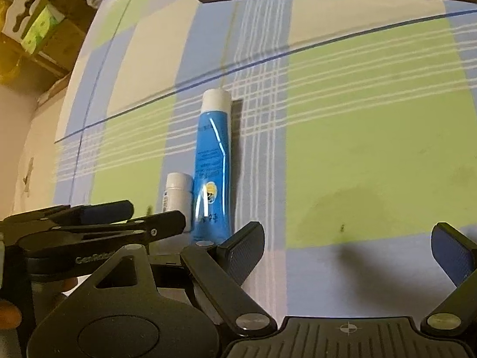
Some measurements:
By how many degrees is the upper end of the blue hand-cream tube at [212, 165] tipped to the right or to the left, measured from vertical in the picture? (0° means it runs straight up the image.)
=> 3° right.
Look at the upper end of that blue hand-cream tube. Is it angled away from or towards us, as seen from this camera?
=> Away.
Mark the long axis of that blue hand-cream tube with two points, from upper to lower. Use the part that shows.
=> [218, 88] and [211, 242]
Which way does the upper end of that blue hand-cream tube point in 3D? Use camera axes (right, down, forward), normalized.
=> [0.03, -0.99, 0.13]
